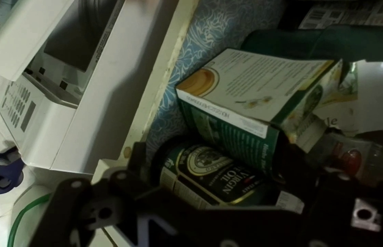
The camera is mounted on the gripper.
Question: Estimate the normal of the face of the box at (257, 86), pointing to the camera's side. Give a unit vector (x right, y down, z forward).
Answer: [-0.24, -0.72, -0.65]

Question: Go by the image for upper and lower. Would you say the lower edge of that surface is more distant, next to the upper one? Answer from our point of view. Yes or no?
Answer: No

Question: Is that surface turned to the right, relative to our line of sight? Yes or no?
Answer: No

